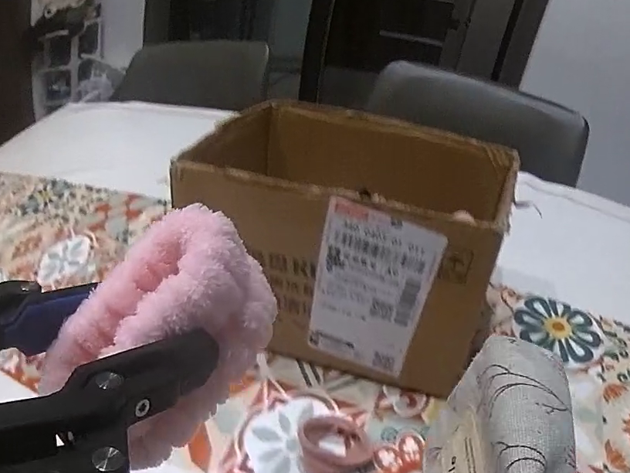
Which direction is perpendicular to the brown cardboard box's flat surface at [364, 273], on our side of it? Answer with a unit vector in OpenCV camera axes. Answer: [-0.40, 0.49, -0.77]
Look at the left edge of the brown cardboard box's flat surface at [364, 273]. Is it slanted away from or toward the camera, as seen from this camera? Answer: away from the camera
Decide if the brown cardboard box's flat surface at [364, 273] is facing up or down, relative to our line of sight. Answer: down
